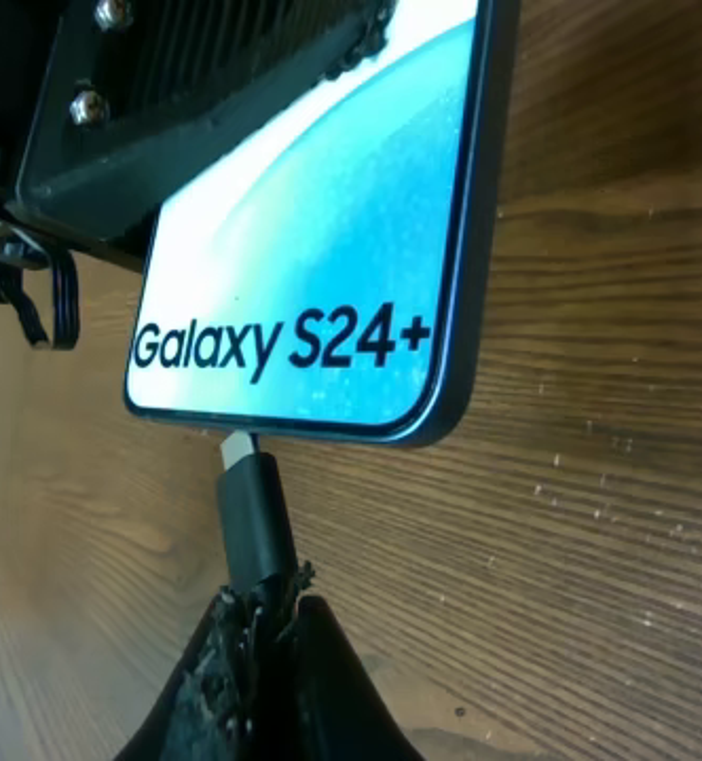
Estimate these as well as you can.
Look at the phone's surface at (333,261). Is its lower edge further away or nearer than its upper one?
Nearer.
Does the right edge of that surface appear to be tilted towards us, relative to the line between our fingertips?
Yes.
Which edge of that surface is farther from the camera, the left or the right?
The left edge.
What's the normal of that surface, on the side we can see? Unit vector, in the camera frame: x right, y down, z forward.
[-0.63, -0.22, -0.74]
